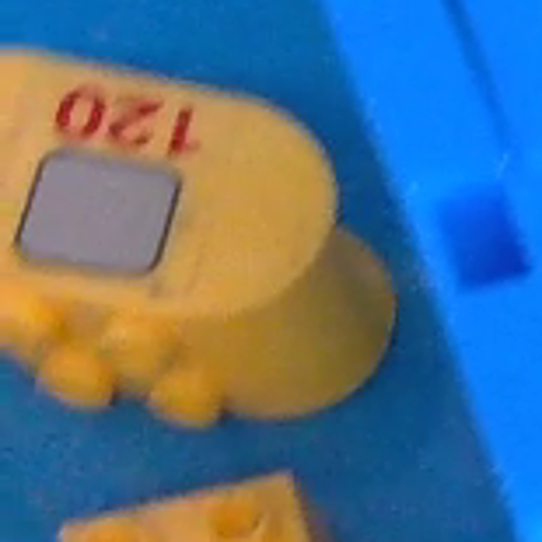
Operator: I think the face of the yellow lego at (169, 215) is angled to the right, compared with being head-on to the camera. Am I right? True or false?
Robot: False
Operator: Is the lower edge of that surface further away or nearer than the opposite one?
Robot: Nearer
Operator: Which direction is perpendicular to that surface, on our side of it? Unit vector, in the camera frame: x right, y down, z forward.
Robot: (-0.28, -0.52, -0.81)
